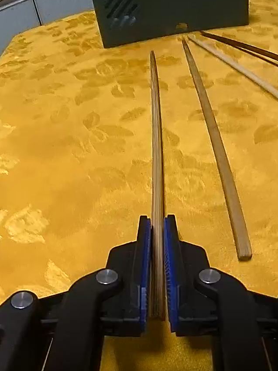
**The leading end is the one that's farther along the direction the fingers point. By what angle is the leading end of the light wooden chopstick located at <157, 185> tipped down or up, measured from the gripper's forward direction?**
29° up

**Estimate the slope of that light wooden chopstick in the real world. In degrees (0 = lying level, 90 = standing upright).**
1°

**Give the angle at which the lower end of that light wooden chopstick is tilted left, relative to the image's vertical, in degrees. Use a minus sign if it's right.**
-1

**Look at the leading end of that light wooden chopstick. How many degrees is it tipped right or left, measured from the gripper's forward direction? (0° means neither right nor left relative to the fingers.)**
0°

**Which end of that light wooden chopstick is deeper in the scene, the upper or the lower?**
upper

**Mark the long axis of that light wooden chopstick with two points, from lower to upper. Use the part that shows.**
<159, 319> and <154, 50>

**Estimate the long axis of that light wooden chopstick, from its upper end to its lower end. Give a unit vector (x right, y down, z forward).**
x=-0.03, y=0.76, z=-0.65

